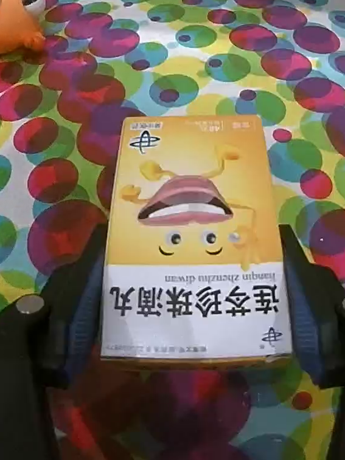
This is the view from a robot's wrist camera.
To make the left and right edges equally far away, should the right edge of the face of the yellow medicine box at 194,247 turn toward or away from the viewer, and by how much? turn it 4° away from the viewer
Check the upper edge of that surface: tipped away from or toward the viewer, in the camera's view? away
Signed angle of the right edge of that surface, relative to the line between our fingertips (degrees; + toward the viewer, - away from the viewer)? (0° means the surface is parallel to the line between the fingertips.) 4
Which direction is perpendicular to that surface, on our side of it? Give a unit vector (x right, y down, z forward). x=-0.11, y=-0.43, z=-0.90
